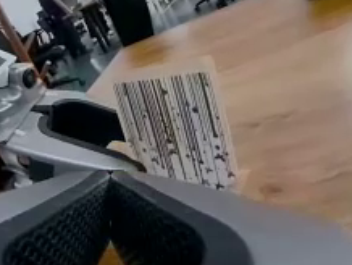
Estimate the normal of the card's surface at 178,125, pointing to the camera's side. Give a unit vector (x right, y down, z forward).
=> [-0.47, 0.46, -0.75]
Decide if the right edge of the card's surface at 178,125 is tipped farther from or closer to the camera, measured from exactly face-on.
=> closer
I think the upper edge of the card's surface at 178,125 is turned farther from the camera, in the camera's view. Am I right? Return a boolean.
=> false
